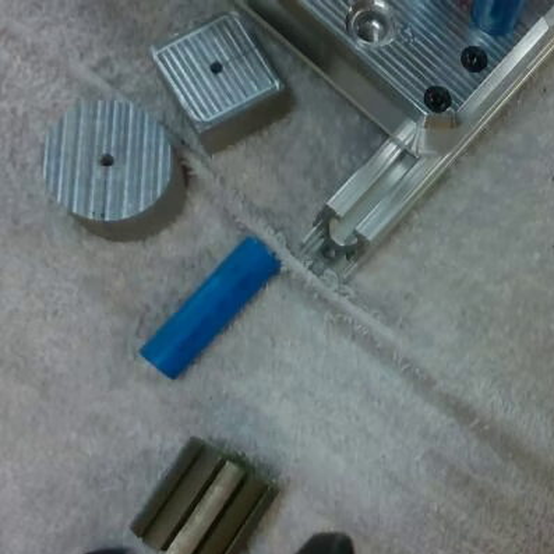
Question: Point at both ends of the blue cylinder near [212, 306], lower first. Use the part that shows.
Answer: [155, 367] and [267, 247]

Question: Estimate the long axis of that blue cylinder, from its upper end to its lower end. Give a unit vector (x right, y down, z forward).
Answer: [-0.66, 0.74, -0.14]

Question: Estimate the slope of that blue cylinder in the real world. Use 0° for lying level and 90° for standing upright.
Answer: 1 degree

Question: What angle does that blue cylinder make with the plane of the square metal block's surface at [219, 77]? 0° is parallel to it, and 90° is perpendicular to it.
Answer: 2 degrees

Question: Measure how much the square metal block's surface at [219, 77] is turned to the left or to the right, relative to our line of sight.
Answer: 7 degrees to the left

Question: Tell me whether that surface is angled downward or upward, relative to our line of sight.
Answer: upward

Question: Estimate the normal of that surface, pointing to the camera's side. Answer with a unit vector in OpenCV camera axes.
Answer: [-0.07, -0.21, -0.97]

